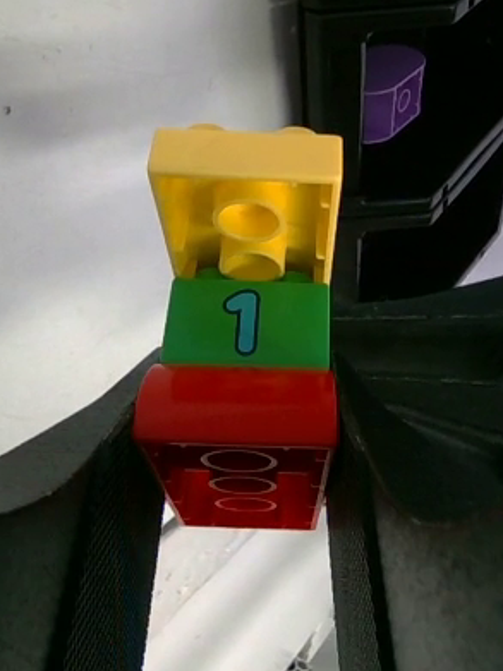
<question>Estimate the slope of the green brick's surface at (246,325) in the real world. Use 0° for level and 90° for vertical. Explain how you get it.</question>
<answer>Normal (right, down, forward): [-0.01, -0.52, -0.85]
Up: [0.80, 0.41, -0.43]
Result: 81°</answer>
